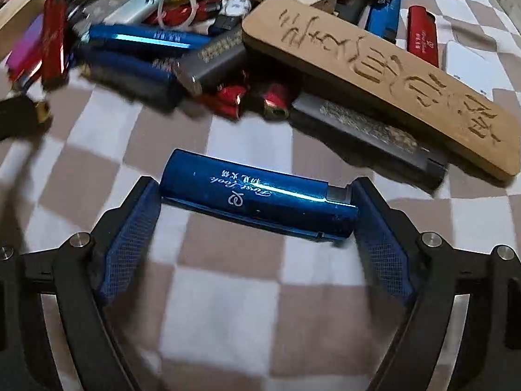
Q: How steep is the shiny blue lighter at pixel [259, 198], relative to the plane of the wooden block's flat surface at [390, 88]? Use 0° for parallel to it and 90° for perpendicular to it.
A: 7 degrees
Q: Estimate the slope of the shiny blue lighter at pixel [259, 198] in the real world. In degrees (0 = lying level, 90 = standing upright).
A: 2 degrees
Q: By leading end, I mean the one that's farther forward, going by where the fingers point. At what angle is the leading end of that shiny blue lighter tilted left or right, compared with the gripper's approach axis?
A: 74 degrees left
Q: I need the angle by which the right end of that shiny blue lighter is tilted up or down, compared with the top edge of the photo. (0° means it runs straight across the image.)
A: 15 degrees down
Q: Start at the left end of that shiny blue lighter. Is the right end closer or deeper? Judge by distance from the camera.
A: Closer
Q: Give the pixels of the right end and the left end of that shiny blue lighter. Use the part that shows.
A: [356, 220] and [164, 169]
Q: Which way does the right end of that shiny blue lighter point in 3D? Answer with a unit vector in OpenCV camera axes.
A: x=0.96, y=0.26, z=-0.14
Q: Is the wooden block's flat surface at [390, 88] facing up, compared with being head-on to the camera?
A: Yes
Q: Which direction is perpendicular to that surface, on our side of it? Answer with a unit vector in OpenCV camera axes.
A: x=0.05, y=-0.28, z=-0.96
